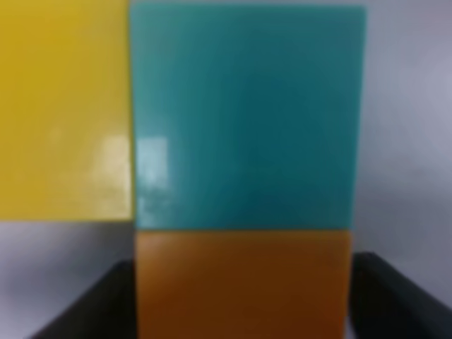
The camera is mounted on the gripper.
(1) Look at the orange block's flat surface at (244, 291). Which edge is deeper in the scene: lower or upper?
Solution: the lower edge
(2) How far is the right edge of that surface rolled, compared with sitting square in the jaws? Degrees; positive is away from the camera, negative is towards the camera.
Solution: -2
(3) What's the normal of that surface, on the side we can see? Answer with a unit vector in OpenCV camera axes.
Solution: [-0.01, 0.19, -0.98]
